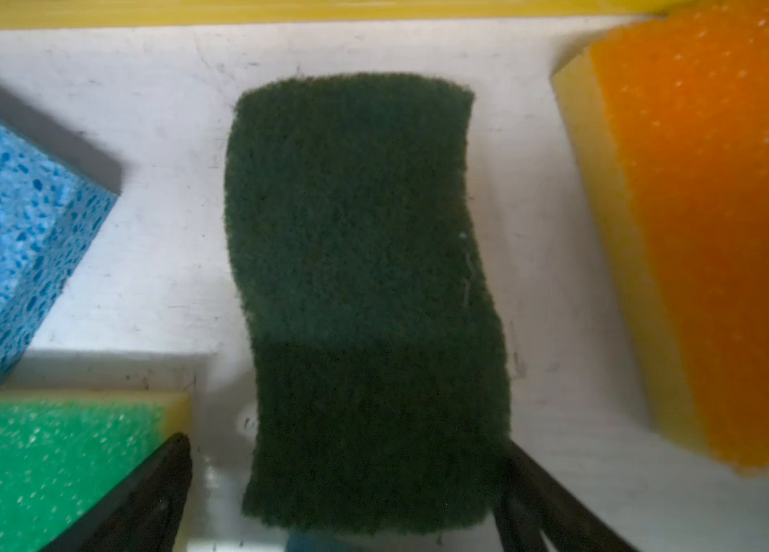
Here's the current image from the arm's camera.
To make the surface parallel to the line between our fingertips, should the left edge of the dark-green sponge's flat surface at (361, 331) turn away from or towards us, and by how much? Turn it towards us by 7°.
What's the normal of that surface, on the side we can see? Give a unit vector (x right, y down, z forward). [0.04, -0.05, -1.00]
